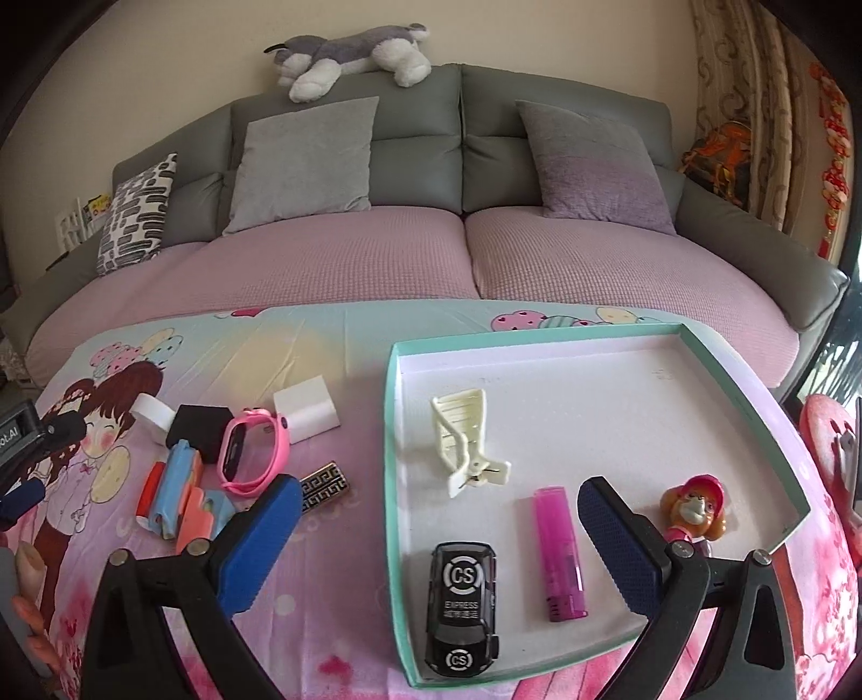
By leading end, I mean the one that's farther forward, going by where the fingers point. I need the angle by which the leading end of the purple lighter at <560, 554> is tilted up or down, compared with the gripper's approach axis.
Up by 27 deg.
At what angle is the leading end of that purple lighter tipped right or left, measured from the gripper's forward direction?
Right by 1 deg.
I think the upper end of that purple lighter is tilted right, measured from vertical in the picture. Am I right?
No.
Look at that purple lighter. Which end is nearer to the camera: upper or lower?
Lower.
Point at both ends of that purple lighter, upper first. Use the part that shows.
<548, 486> and <568, 620>
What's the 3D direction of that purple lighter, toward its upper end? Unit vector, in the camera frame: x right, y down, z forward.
(0.03, -0.60, 0.80)
